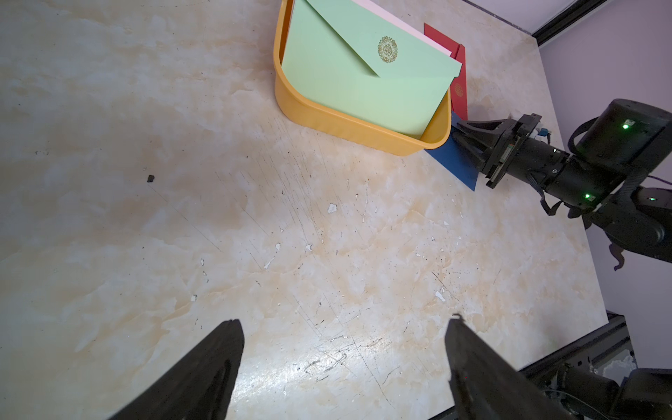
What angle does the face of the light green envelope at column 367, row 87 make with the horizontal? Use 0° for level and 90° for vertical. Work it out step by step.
Normal (right, down, forward): [0.19, 0.63, -0.75]
Up: [0.40, -0.16, -0.90]
Result: 49°
